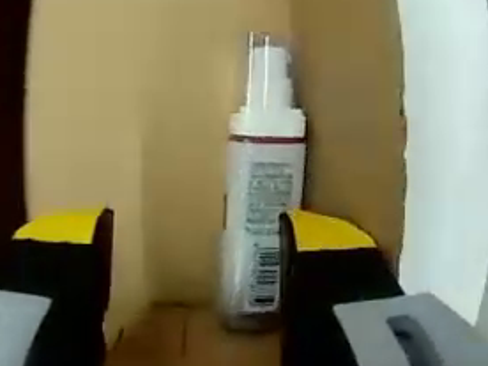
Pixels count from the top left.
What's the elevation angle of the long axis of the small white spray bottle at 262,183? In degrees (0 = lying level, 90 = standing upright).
2 degrees

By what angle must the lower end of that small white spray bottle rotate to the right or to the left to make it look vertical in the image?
turn it right by 7 degrees

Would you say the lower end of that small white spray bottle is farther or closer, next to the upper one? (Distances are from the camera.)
farther

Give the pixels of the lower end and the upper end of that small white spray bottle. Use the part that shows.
238,328 and 276,34

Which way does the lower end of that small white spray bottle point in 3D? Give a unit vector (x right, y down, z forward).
[-0.11, 0.99, 0.13]

